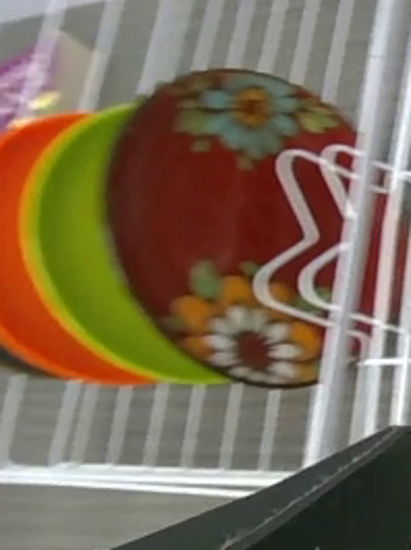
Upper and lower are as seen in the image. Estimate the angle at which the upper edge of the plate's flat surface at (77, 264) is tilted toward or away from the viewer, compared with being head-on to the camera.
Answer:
away from the viewer by 6 degrees
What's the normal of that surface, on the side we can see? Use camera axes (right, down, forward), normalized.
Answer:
(0.16, -0.09, -0.98)
